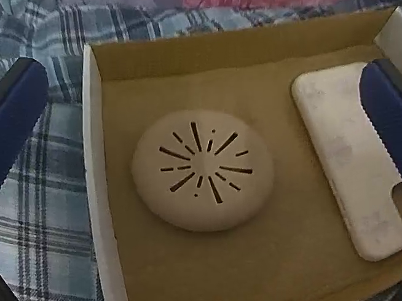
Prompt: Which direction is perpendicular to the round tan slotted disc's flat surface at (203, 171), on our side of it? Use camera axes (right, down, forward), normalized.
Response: [0.12, -0.39, -0.91]

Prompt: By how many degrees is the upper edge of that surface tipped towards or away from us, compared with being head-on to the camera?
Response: away by 20 deg

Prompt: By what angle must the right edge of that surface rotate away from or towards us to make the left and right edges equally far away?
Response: turn it towards us by 8 deg

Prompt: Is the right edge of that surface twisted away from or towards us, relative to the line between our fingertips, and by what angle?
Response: away by 6 deg

